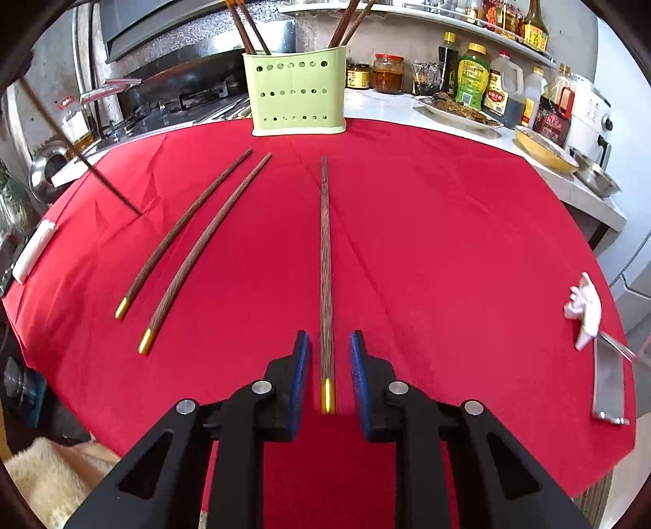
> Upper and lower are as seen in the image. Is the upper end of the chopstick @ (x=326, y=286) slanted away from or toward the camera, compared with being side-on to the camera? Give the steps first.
Ends: upper (x=324, y=157); lower (x=328, y=414)
Axis, lower to upper (right, down, forward): x=-0.01, y=-0.77, z=0.64
Result: Away from the camera
